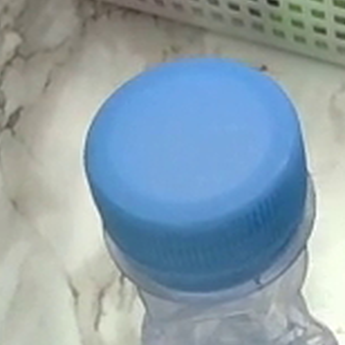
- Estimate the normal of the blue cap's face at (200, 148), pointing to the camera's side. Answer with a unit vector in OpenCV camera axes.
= (-0.16, -0.46, -0.87)
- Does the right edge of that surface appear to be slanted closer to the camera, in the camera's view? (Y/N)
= Y
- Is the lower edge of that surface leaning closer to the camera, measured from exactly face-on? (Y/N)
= Y
